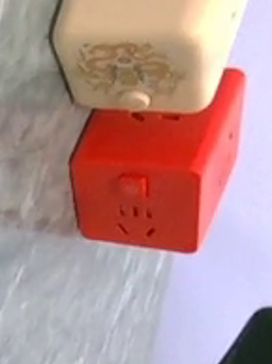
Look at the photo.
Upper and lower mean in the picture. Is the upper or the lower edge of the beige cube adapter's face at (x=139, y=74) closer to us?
The upper edge.
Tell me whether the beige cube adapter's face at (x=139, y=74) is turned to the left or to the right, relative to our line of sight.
To the left.
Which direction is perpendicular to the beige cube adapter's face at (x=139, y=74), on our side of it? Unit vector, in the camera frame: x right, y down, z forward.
(-0.23, 0.85, -0.47)
